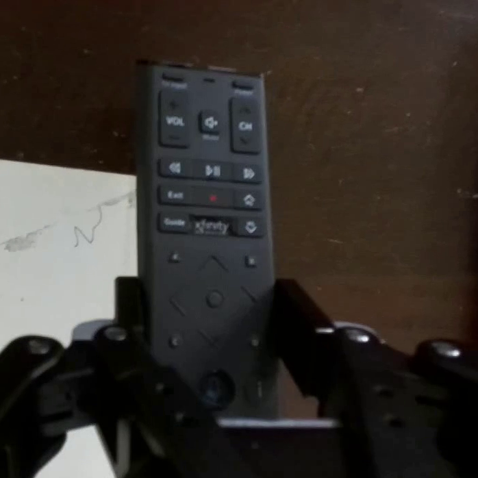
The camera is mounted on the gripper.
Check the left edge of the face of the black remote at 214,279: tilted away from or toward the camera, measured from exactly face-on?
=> toward the camera
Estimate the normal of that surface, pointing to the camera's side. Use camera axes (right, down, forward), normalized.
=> [0.43, -0.17, -0.89]
